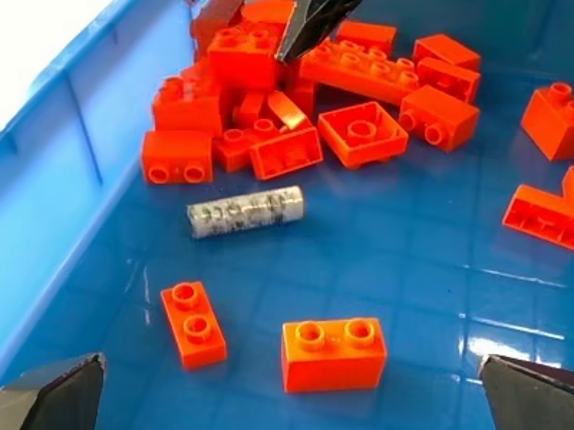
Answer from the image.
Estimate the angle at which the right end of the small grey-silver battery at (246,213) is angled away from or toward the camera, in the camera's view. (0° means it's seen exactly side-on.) away from the camera by 7 degrees
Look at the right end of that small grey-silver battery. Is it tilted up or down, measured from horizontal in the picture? up
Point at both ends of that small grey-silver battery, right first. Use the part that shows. (303,201) and (190,225)
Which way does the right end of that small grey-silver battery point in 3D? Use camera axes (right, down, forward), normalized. (0.96, -0.19, 0.19)
